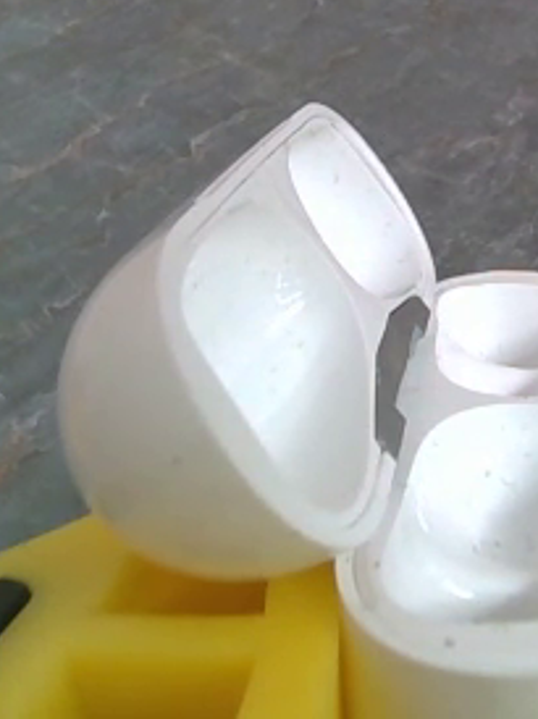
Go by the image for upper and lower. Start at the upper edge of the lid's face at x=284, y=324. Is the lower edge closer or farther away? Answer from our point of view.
closer

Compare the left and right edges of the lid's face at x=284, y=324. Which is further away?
right

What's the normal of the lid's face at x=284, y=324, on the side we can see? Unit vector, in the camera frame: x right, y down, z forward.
(0.69, -0.40, -0.60)

